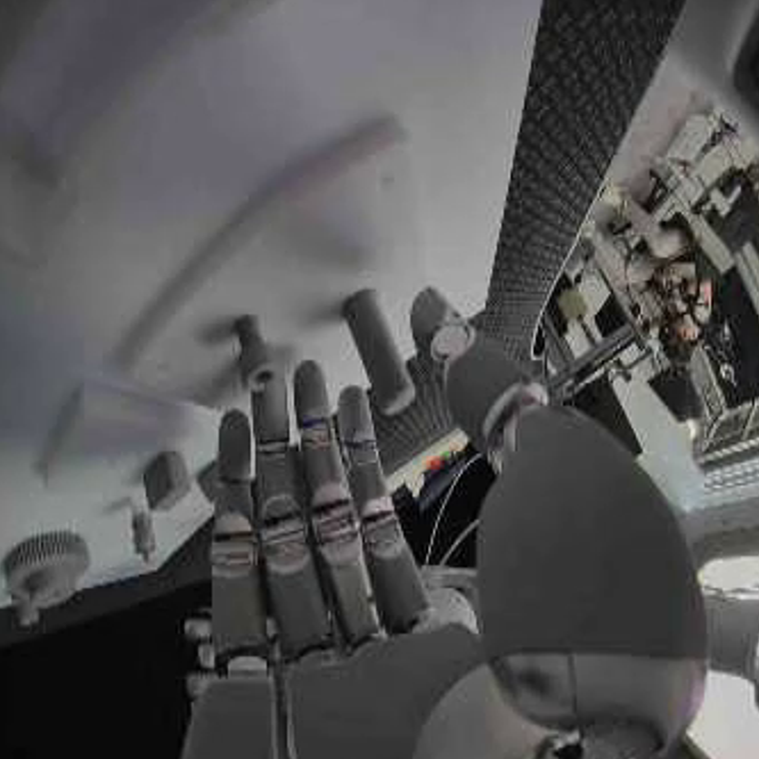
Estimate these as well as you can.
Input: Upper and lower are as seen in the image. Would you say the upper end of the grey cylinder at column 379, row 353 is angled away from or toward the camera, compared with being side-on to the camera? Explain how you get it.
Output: Ends: upper column 356, row 294; lower column 402, row 411
Axis, lower to upper (right, down, forward): (-0.41, -0.85, 0.31)
Result: away from the camera
